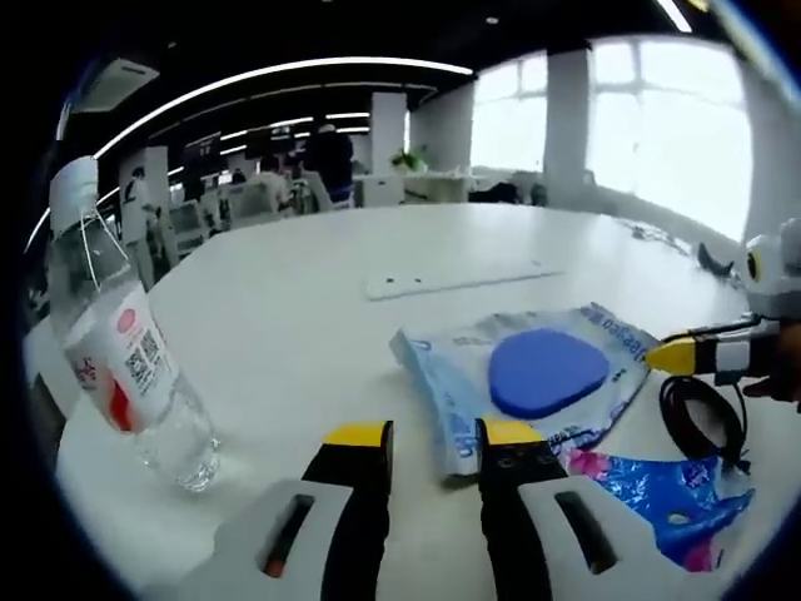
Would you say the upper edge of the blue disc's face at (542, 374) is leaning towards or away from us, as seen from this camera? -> Away from us
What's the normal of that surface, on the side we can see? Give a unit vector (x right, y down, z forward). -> (-0.01, -0.85, -0.53)
